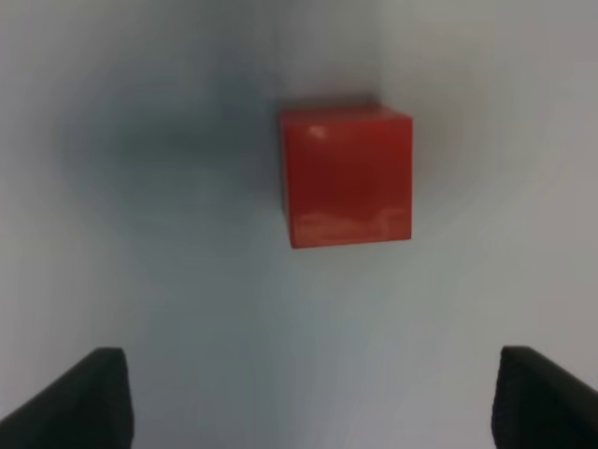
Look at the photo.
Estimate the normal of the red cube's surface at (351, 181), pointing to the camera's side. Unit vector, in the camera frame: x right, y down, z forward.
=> [0.06, 0.30, -0.95]
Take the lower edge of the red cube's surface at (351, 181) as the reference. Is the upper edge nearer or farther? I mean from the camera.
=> nearer
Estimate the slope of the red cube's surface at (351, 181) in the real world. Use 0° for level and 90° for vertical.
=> 1 degree
